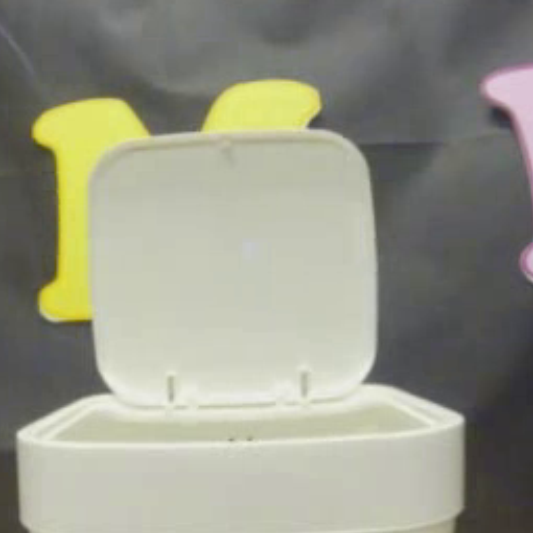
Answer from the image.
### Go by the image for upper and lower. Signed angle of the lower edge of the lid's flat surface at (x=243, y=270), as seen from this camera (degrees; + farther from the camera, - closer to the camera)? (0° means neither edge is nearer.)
-3

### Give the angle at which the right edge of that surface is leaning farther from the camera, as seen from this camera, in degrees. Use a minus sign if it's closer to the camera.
-4

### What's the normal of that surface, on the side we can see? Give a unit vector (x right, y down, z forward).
x=-0.04, y=-0.06, z=-1.00

